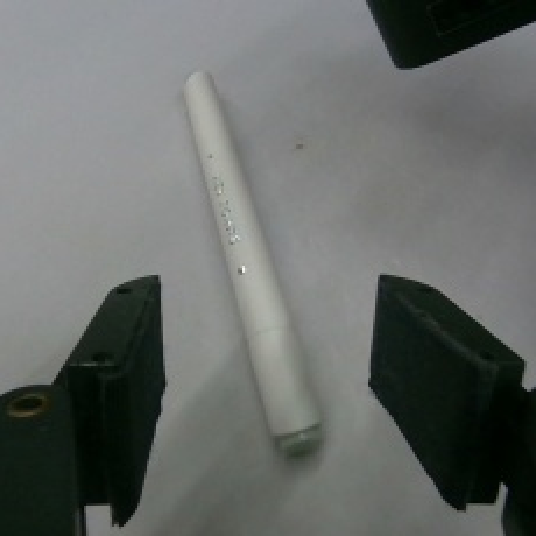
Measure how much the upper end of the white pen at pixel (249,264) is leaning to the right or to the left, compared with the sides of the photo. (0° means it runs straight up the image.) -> 17° left
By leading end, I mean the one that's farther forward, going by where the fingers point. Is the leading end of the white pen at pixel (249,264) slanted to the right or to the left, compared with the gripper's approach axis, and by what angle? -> 15° left
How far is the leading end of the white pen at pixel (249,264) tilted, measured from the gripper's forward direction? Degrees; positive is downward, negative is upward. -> -37
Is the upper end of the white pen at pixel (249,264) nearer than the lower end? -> no
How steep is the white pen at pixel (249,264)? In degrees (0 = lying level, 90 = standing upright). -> 0°
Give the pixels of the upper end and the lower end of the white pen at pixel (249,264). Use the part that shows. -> (192,74) and (304,452)
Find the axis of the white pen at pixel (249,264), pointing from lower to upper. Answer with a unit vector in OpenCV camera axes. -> (-0.25, -0.78, 0.57)
